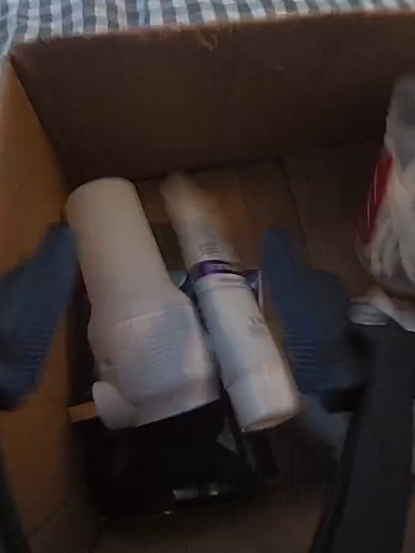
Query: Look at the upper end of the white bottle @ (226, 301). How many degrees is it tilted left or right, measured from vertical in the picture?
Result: left by 21°
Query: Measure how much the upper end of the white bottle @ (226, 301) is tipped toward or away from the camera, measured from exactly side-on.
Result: away from the camera by 47°
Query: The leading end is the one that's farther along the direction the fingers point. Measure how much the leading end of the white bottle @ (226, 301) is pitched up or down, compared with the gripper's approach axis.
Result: up by 7°
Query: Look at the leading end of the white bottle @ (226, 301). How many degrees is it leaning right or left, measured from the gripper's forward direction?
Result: left by 9°
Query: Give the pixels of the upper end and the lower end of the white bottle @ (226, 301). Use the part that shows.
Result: (178, 174) and (274, 425)
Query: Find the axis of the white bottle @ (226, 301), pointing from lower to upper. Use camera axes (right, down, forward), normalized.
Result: (-0.23, -0.66, 0.71)
